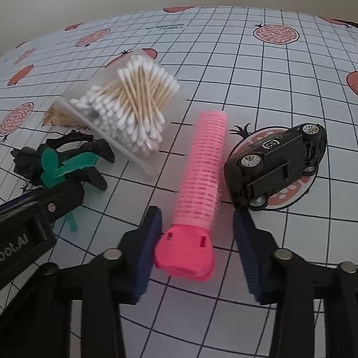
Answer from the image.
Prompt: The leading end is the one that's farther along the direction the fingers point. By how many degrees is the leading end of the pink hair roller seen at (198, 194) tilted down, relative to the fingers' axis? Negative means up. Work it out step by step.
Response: Ends: upper (215, 110); lower (179, 277)
Axis, lower to upper (right, down, forward): x=0.23, y=-0.79, z=0.57
Fingers: x=0.07, y=-0.36, z=0.93
Result: -32

